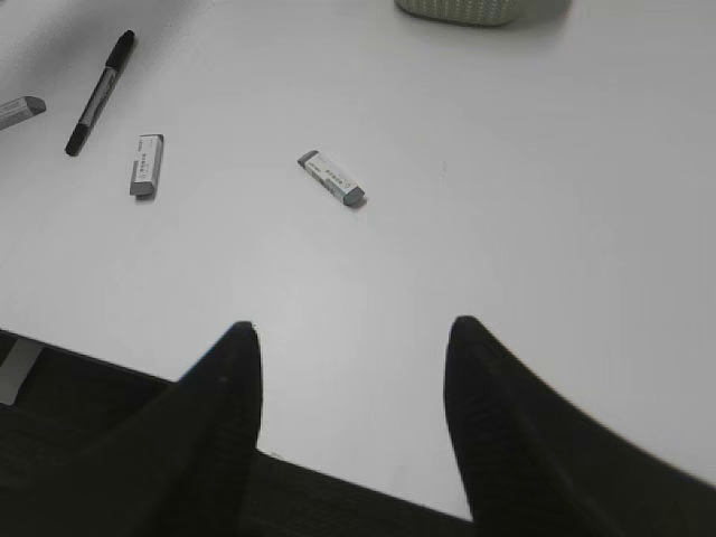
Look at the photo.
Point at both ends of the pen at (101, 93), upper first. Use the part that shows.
(131, 31) and (70, 155)
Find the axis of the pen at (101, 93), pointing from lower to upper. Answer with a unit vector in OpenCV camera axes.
[0.15, -0.89, 0.43]
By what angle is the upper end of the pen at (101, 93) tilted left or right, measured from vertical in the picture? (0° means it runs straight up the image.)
26 degrees right
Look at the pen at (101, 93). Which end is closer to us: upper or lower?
lower
